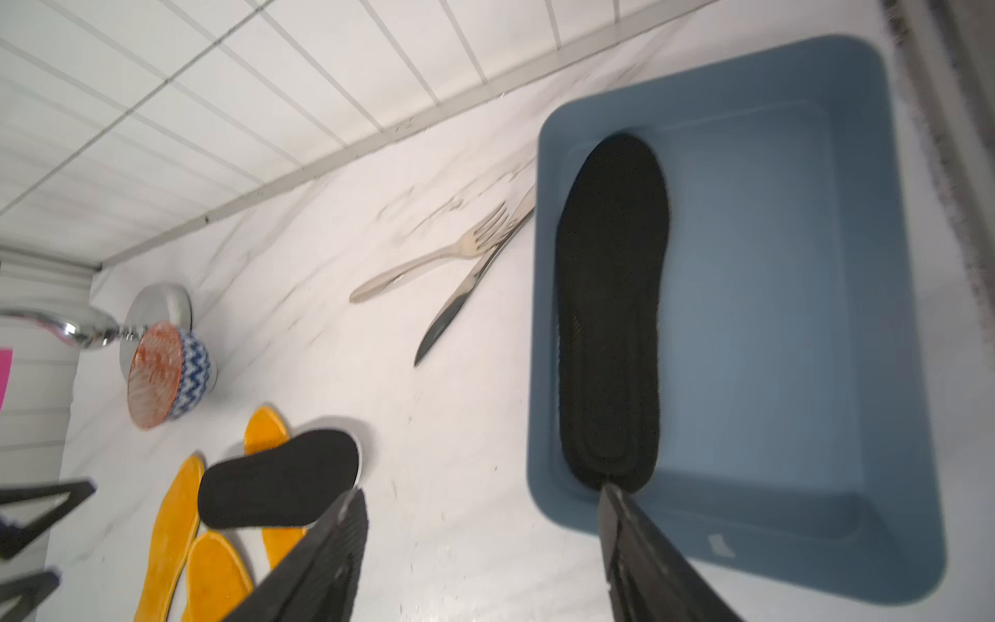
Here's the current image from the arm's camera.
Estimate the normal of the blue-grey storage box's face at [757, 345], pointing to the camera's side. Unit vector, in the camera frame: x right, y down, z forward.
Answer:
x=-0.38, y=-0.17, z=-0.91
